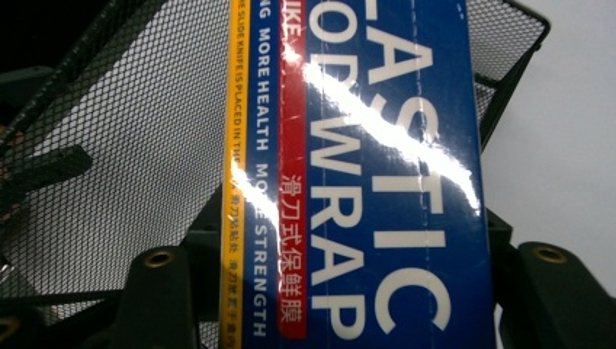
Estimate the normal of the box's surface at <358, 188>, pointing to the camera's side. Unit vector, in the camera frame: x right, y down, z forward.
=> x=0.00, y=-0.16, z=-0.99
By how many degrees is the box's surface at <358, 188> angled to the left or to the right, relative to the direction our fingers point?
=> 1 degree to the left
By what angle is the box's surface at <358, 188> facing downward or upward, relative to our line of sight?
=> 7 degrees upward
